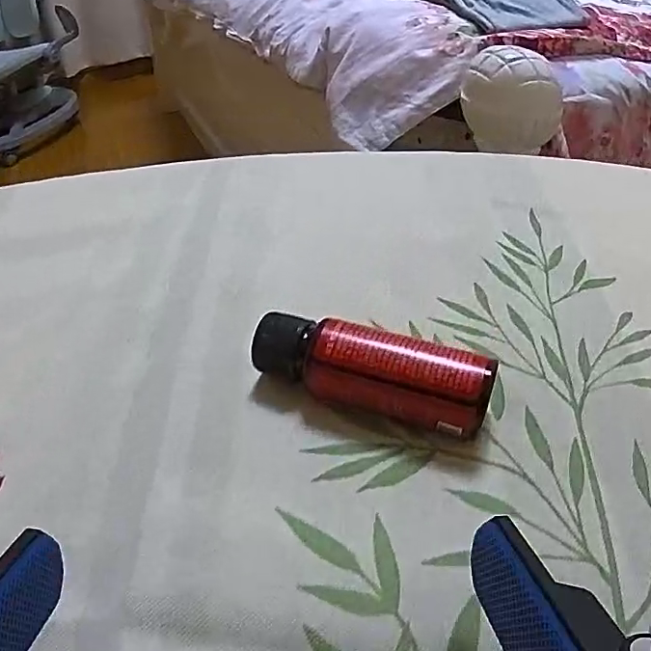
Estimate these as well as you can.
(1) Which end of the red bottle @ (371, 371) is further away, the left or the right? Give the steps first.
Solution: Ends: right (488, 406); left (254, 337)
Axis, left to right (right, down, forward): [0.92, 0.24, -0.32]
Result: Left
